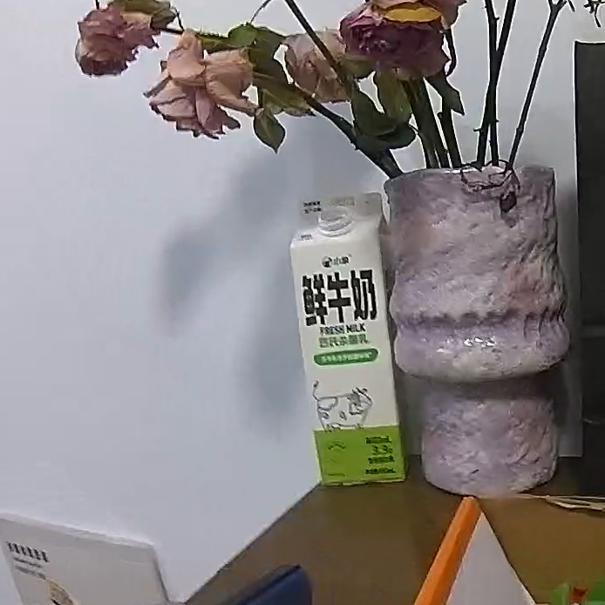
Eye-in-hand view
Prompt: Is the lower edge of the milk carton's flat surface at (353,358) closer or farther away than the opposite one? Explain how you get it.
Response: Normal (right, down, forward): [-0.28, 0.10, -0.95]
Result: farther away

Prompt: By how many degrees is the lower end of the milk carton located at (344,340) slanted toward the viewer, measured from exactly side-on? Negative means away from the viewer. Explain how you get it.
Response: Ends: lower (359,485); upper (335,194)
Axis, upper to lower (right, down, forward): [0.09, 0.99, 0.07]
Result: -8

